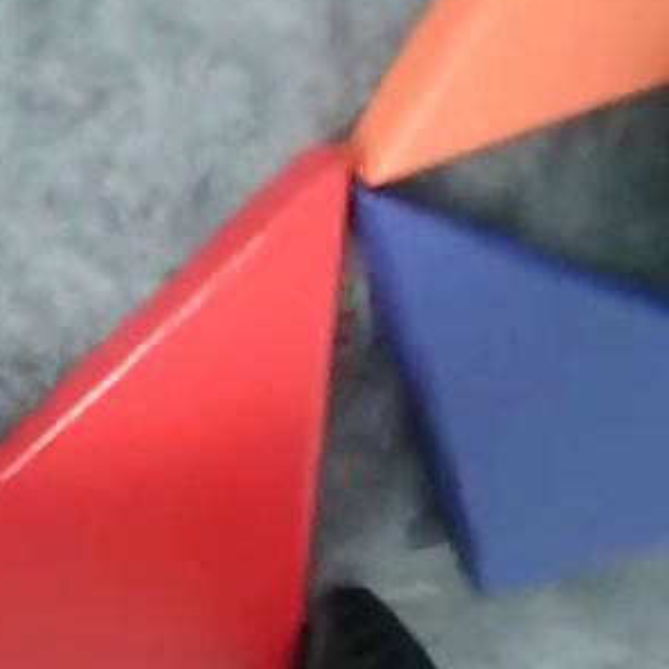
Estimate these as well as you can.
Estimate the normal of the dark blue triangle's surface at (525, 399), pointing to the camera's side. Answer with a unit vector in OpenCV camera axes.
x=0.23, y=0.35, z=-0.91
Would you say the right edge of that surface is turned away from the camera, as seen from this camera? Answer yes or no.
yes
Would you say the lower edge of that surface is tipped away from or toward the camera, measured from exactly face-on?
away from the camera
